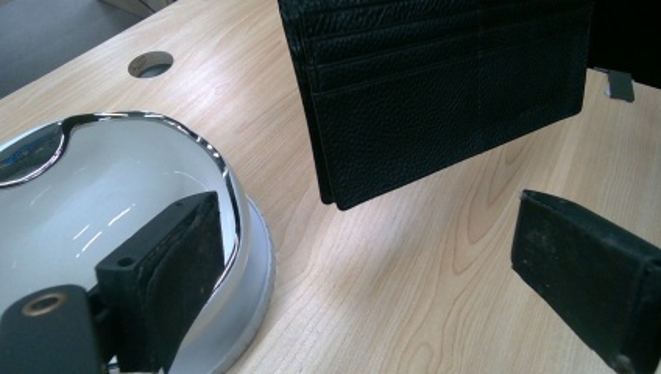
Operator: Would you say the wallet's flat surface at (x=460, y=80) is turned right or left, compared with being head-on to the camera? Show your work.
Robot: Normal (right, down, forward): x=0.32, y=0.32, z=-0.89
Result: Right.
